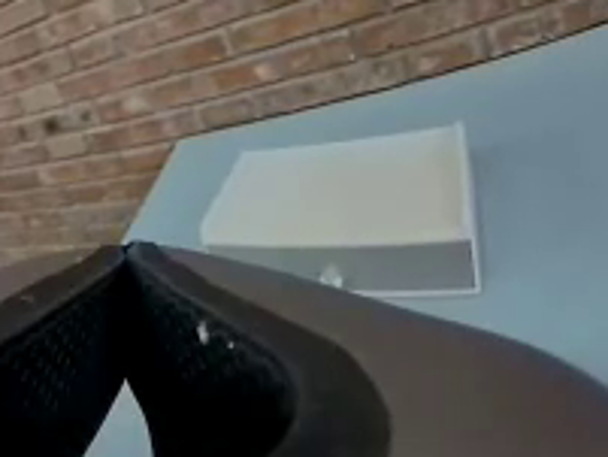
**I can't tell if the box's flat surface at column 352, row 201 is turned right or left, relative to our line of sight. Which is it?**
left

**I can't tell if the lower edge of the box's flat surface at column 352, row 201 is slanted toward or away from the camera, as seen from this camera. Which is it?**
toward the camera

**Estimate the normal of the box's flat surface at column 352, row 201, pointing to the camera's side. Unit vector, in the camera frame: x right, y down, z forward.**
x=-0.27, y=-0.67, z=-0.69

